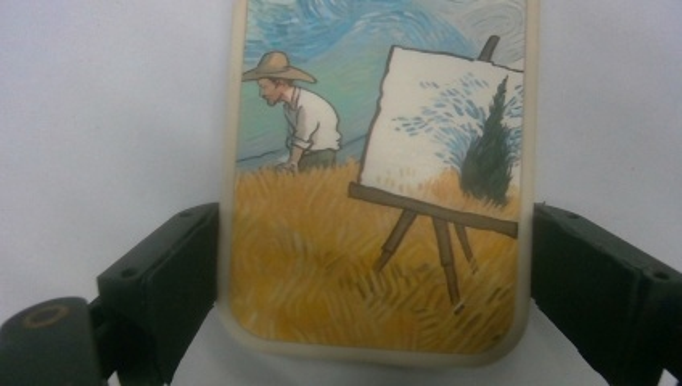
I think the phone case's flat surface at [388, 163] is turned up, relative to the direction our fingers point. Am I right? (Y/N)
Y
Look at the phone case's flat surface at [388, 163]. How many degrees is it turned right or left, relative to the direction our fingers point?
2 degrees left.
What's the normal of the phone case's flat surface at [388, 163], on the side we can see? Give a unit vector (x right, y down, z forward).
(-0.03, -0.06, -1.00)
